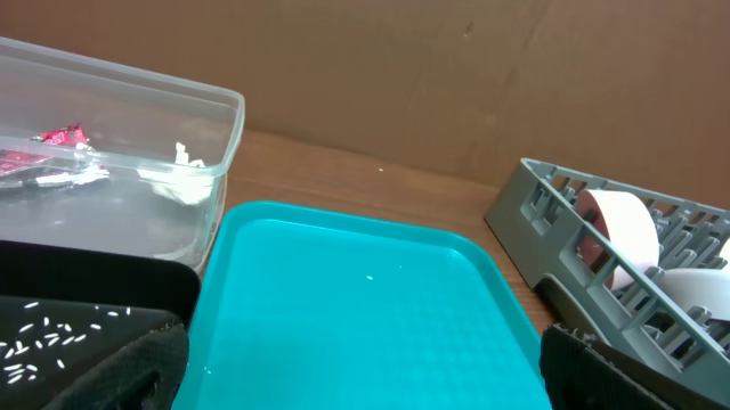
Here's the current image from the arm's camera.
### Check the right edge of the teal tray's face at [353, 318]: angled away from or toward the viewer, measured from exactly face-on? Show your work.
Normal (right, down, forward): x=0.29, y=-0.82, z=-0.50
Result: Away.

